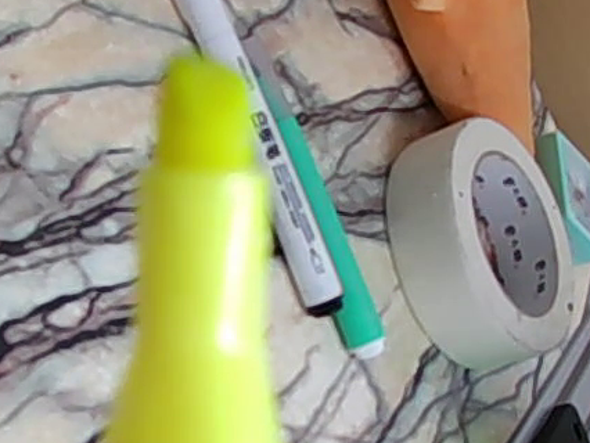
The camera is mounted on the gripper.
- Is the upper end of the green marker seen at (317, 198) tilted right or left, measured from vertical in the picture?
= left
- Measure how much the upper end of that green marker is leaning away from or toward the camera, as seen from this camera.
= away from the camera by 5°
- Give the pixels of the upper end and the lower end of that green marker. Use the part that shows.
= (253, 42) and (377, 356)
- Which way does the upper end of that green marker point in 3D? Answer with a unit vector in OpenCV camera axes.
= (-0.36, -0.93, 0.07)
